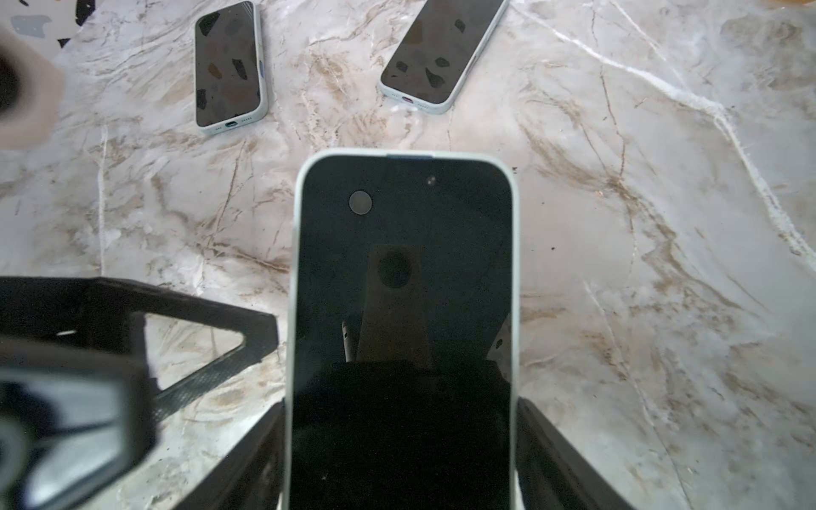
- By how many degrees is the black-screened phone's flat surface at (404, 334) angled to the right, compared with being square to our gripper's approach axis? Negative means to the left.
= 2
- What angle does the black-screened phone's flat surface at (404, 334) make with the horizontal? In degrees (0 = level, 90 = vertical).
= 17°.
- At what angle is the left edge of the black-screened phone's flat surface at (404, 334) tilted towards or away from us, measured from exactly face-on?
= Towards by 3°.
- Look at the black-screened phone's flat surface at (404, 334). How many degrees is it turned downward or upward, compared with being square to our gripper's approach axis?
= Up by 30°.
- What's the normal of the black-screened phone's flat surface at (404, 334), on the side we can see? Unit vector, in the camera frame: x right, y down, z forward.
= (0.06, -0.05, -1.00)
